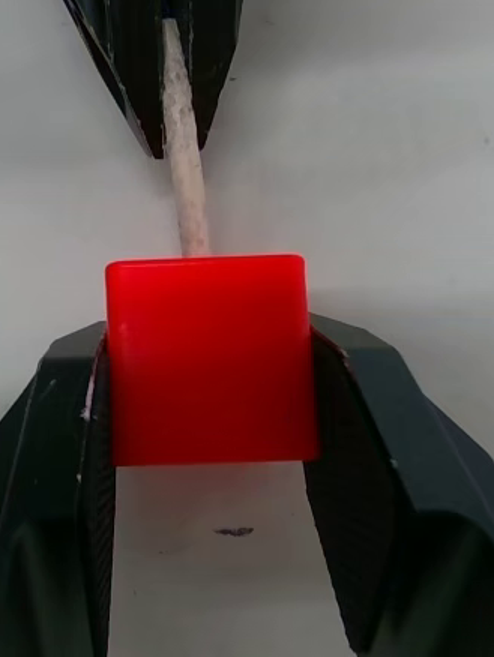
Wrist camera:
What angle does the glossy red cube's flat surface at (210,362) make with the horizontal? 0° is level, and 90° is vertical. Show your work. Normal (right, down, forward): x=0.10, y=-0.10, z=-0.99
Up: x=0.12, y=-0.18, z=-0.98
Result: 5°
